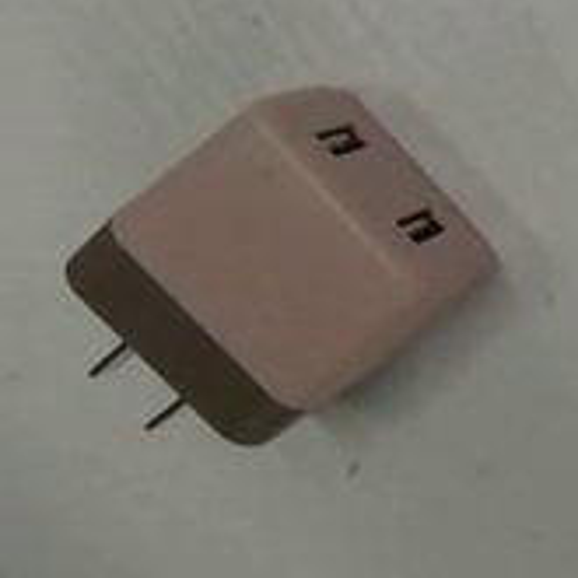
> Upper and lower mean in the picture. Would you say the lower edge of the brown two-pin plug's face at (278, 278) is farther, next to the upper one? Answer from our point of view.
Yes.
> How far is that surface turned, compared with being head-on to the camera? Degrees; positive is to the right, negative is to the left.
-30
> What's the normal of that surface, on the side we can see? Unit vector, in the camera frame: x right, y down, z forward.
(-0.48, 0.25, -0.84)
